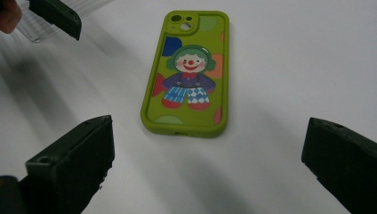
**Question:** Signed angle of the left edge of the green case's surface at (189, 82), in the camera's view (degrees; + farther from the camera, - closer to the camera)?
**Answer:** 6

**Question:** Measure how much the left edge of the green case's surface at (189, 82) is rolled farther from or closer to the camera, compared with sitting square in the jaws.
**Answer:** Farther from the camera by 6 degrees

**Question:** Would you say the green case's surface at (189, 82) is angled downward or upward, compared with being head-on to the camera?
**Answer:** Upward

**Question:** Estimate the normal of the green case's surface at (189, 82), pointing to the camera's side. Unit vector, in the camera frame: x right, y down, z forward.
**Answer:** (-0.09, -0.48, -0.87)

